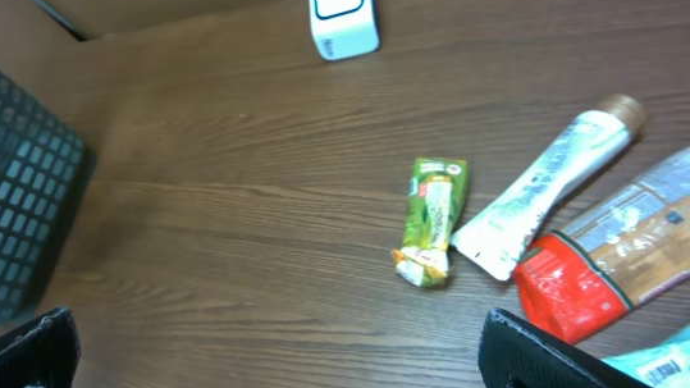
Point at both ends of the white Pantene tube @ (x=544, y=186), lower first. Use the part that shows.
(x=470, y=261) and (x=631, y=98)

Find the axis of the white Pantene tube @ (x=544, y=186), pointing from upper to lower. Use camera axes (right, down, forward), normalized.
(-0.68, 0.73, 0.00)

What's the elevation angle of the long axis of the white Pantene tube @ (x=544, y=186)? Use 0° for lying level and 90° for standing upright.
5°

